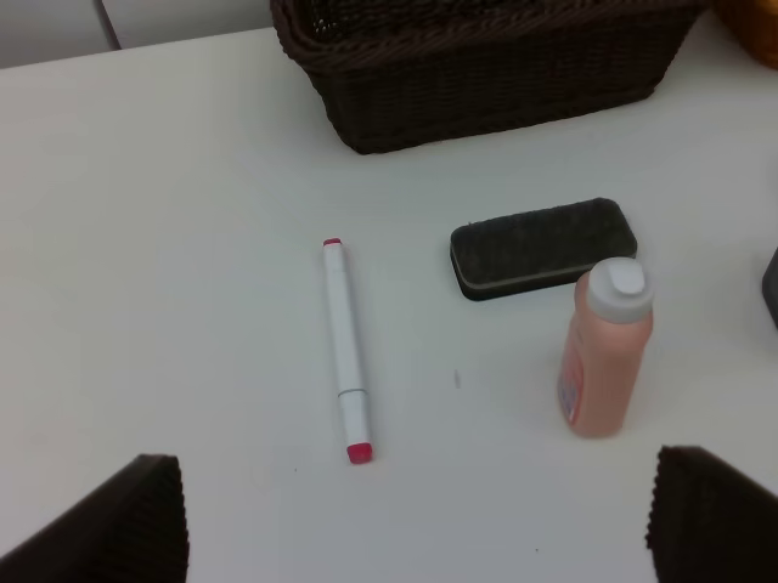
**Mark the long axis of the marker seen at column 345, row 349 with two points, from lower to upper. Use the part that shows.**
column 360, row 463 and column 331, row 238

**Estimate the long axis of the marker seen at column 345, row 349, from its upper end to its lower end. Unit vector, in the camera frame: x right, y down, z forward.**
[0.14, 0.77, -0.63]

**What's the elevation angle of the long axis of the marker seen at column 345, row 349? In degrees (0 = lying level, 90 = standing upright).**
1°

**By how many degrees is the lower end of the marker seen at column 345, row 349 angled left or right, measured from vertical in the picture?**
7° right

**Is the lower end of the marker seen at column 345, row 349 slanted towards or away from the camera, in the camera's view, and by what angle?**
36° towards the camera

